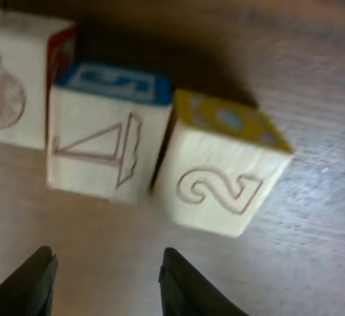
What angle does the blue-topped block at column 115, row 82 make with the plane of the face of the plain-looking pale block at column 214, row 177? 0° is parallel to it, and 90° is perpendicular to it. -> 2°
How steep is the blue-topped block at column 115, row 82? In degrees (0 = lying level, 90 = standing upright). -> 2°
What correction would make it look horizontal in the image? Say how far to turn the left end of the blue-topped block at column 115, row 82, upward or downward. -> turn it 12° down
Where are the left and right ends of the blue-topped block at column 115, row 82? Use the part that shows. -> column 57, row 70 and column 173, row 94
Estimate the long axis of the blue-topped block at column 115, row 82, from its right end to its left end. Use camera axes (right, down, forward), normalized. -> x=-0.96, y=-0.23, z=-0.15
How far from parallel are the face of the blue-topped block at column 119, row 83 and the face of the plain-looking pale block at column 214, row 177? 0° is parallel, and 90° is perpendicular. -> 89°
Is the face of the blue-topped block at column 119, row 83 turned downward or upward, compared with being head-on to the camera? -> up
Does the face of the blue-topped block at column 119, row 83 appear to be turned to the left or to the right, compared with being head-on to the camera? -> right
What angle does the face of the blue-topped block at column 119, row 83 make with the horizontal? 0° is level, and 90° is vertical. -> 89°
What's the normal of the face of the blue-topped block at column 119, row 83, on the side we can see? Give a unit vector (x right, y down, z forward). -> x=0.27, y=-0.83, z=-0.49
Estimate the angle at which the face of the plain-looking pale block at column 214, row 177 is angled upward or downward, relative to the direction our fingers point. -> 6° down
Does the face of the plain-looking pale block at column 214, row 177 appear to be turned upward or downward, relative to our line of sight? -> down
